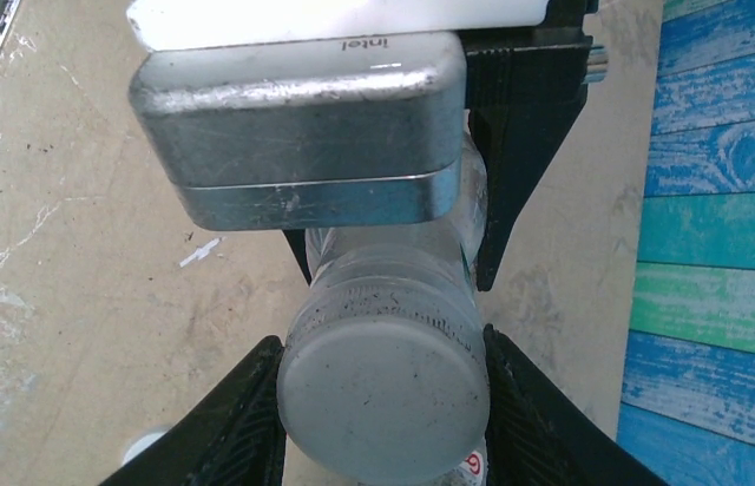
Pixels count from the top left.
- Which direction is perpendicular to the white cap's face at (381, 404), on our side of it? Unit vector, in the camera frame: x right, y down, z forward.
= [-0.08, 0.41, -0.91]
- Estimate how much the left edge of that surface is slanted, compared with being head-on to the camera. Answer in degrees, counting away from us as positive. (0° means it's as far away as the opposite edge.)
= 5
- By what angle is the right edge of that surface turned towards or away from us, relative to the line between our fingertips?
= 3 deg towards us
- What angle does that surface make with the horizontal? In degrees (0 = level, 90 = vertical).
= 42 deg
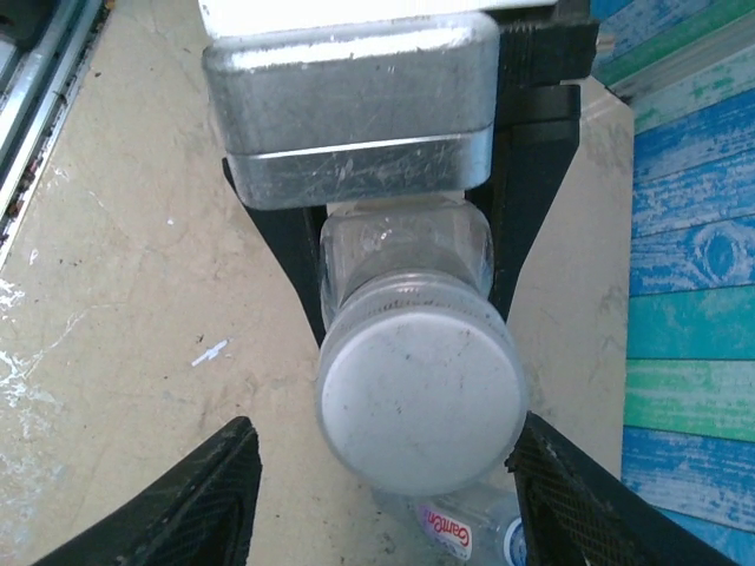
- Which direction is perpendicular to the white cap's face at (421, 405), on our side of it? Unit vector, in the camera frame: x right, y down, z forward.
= [-0.03, 0.23, -0.97]
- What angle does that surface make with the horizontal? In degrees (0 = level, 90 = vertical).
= 39 deg
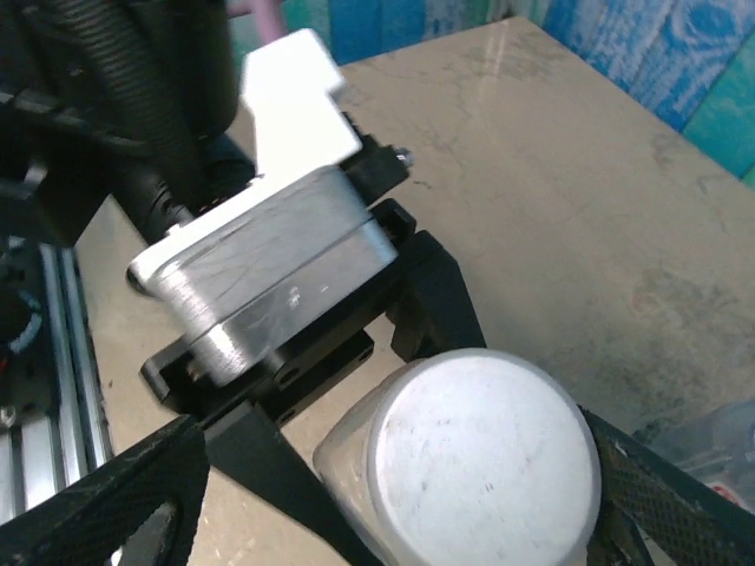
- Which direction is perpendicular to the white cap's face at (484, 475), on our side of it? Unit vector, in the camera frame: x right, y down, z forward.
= [0.02, -0.39, -0.92]
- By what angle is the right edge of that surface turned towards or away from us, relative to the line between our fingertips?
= 2 deg away from us
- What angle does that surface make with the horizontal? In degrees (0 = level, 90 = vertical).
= 10 deg
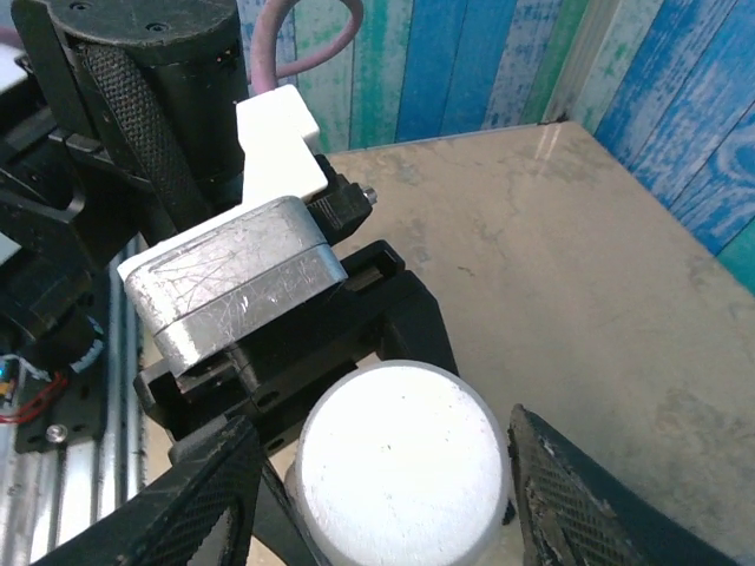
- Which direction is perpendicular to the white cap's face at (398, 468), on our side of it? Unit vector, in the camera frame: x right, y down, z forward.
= [-0.03, -0.51, -0.86]
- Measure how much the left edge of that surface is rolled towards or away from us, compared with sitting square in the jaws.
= 0 deg
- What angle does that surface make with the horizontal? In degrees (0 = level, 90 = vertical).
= 9 deg
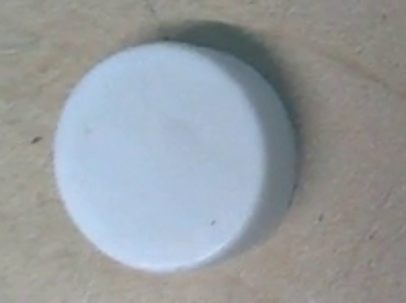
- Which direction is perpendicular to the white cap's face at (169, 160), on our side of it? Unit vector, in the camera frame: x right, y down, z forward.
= [-0.43, 0.00, -0.90]
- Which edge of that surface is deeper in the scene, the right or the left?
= The left edge
